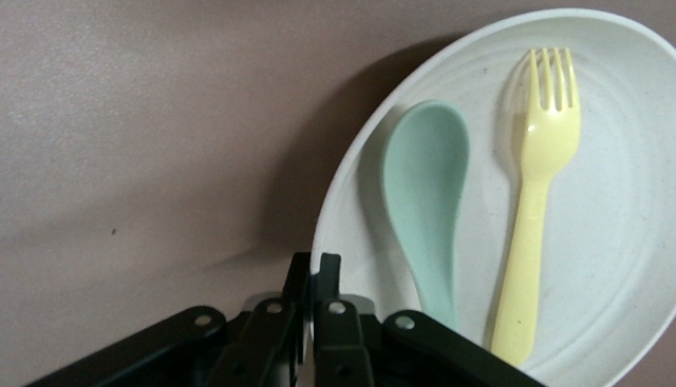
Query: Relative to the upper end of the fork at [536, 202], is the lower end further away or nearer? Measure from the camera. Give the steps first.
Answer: Ends: lower [505, 361]; upper [565, 48]
Axis, upper to lower (right, down, forward): [-0.05, 0.92, 0.38]
Result: Further away.
